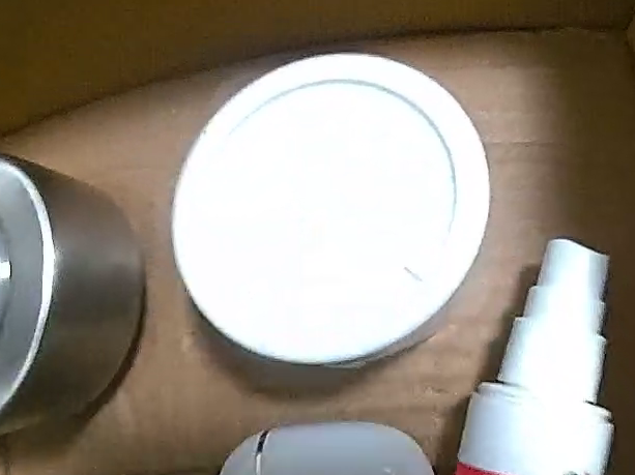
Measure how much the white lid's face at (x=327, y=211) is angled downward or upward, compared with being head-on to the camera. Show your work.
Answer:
Normal (right, down, forward): x=-0.24, y=-0.16, z=-0.96
Result: 12 degrees upward
